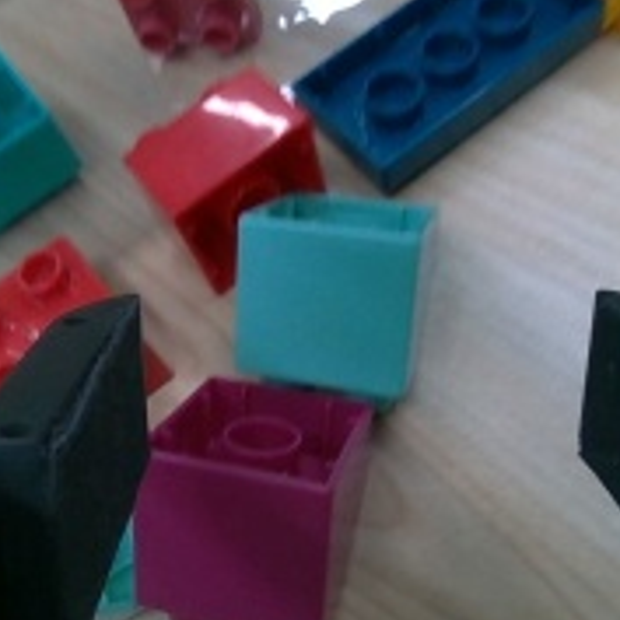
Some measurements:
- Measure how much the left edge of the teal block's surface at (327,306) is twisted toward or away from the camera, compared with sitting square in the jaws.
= away from the camera by 13 degrees
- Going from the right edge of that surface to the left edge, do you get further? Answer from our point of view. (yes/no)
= yes
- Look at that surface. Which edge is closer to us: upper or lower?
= the upper edge
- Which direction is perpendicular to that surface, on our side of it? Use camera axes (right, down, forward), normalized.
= [-0.22, 0.27, -0.94]
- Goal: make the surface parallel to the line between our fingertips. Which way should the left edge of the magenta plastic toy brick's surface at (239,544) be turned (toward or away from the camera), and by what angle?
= turn it toward the camera by 14 degrees
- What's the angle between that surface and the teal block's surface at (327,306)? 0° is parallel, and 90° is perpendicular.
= 2 degrees
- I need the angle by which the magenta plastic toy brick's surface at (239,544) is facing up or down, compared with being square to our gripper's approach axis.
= up by 5 degrees
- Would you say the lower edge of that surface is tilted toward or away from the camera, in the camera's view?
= away from the camera
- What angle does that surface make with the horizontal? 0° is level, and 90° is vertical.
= 39 degrees
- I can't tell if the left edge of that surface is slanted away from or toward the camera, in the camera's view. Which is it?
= away from the camera
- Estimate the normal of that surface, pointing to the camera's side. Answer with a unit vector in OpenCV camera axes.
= [-0.22, 0.24, -0.94]
